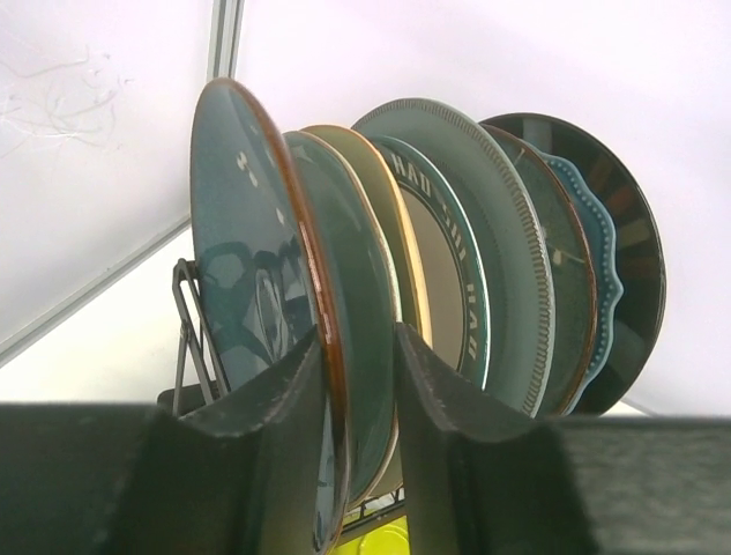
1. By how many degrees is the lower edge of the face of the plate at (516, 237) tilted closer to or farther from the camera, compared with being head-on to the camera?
1° farther
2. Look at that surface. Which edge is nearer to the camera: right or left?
right
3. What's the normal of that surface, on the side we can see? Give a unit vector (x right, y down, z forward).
[-0.82, 0.08, -0.57]
